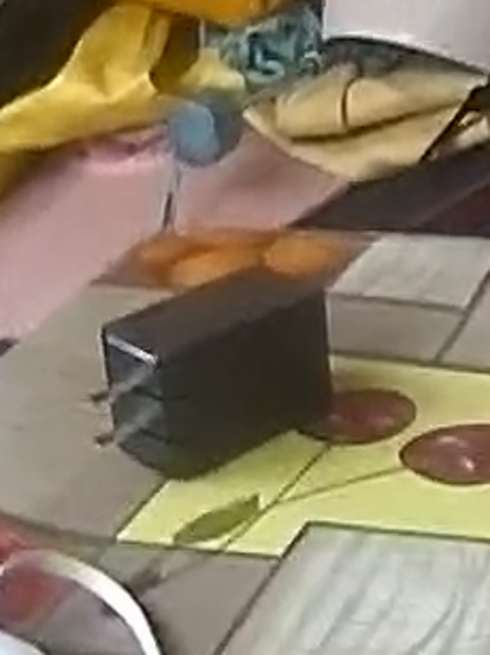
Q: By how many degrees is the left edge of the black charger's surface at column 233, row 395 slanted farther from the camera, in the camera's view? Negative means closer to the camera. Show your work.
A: Normal (right, down, forward): (0.51, 0.07, -0.86)
Result: -30
